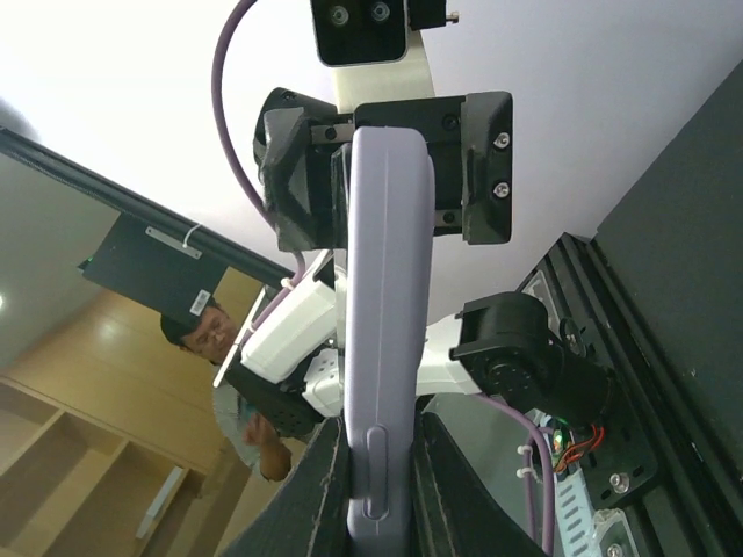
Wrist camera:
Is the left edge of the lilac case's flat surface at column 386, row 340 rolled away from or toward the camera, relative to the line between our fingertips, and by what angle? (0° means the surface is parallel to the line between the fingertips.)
3 degrees toward
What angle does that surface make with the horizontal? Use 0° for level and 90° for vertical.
89 degrees
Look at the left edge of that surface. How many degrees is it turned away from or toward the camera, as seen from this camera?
4 degrees toward
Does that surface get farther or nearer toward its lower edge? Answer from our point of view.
farther
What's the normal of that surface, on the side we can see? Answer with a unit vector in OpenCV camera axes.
(0.04, 0.10, -0.99)
